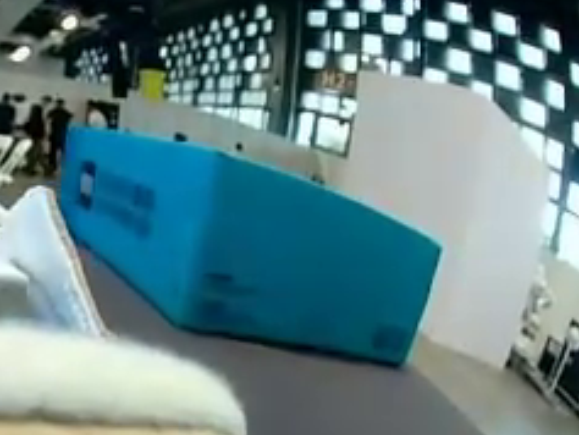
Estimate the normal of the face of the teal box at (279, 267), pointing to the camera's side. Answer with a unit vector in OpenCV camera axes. [0.60, 0.24, -0.76]
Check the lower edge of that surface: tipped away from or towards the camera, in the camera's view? Away.
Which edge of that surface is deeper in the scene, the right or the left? Right.
